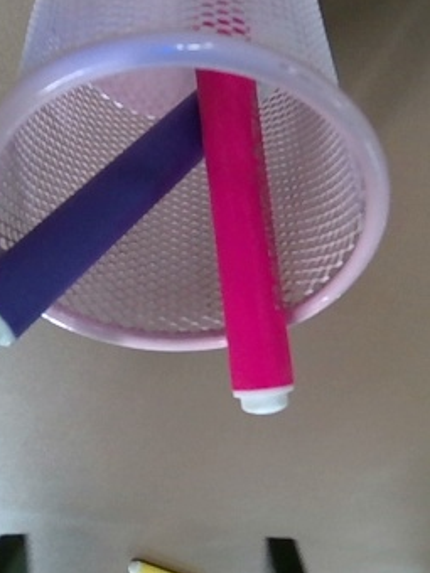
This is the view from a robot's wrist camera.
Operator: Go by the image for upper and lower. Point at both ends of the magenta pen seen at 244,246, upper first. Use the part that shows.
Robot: 221,69 and 266,414
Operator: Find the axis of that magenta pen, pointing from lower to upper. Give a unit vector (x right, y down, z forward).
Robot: (-0.13, -0.99, 0.09)
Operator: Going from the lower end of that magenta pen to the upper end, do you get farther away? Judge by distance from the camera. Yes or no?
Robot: yes
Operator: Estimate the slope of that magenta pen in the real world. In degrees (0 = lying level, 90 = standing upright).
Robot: 55 degrees
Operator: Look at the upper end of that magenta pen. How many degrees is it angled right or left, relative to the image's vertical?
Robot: left by 8 degrees
